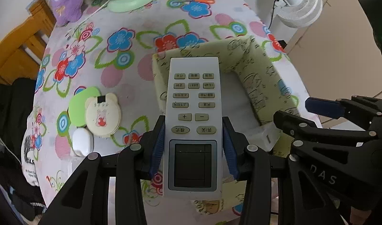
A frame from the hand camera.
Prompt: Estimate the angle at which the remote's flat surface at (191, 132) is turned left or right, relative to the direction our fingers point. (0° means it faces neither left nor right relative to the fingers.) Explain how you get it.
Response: Normal (right, down, forward): x=-0.06, y=-0.24, z=-0.97
Fingers: x=0.00, y=-0.46, z=0.89
Result: 5° left.

